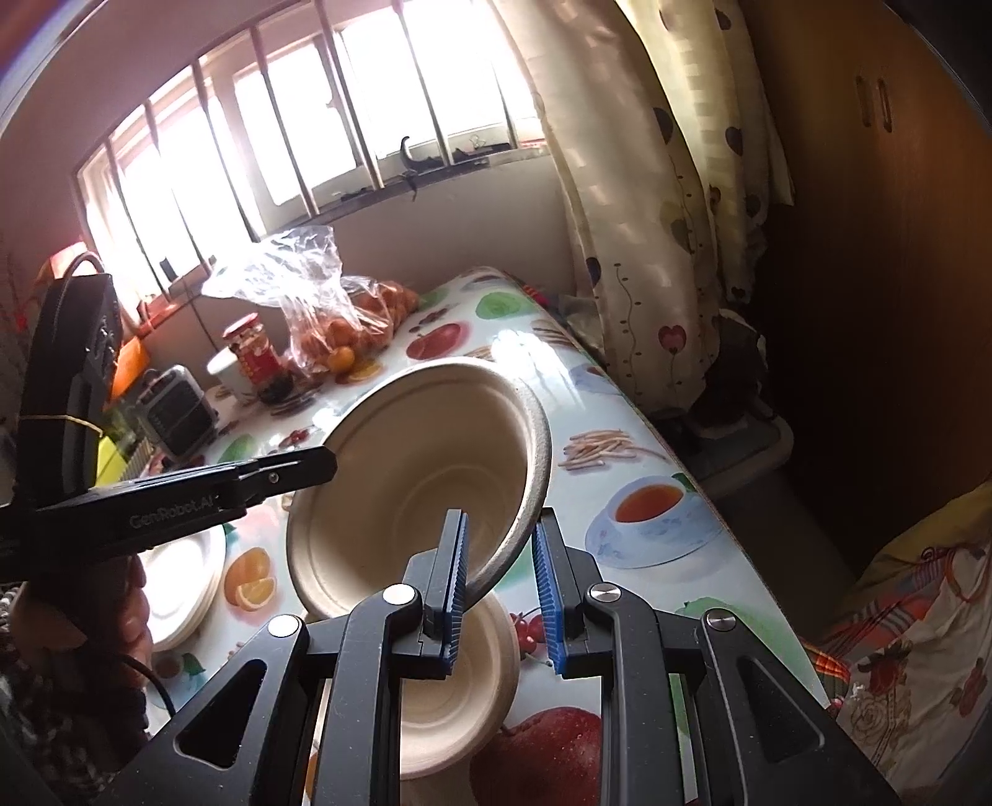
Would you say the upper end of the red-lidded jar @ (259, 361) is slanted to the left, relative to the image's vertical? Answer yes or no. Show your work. Ends: upper (237, 320); lower (282, 400)
Result: Yes.
